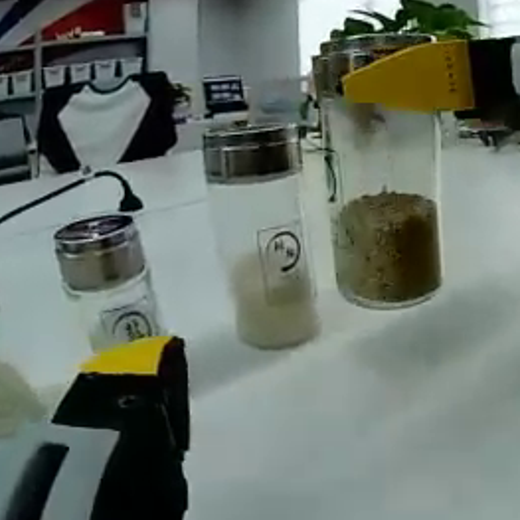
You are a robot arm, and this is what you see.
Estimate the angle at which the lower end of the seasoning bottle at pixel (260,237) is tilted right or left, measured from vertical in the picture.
9 degrees right
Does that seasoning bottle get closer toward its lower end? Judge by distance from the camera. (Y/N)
N
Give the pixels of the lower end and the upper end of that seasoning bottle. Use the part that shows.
(281,347) and (247,125)
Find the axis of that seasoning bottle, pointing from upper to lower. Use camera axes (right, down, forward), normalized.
(0.15, 0.94, 0.32)
